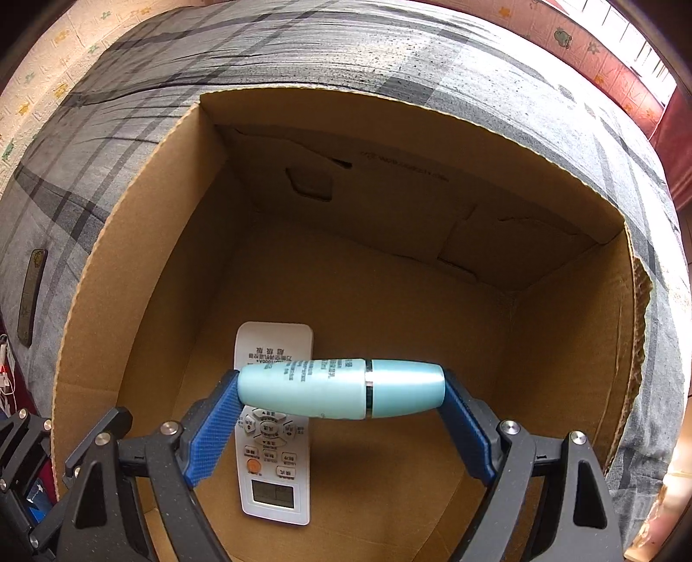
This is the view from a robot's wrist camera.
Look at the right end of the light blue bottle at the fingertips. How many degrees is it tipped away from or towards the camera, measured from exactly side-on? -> 4° towards
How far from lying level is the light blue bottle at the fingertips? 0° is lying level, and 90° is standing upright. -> 1°
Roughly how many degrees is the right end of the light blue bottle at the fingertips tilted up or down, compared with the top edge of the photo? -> 1° down
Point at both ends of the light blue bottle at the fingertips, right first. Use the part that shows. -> x=446, y=386 and x=237, y=384
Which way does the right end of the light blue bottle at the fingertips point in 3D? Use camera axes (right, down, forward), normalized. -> [1.00, -0.01, -0.04]
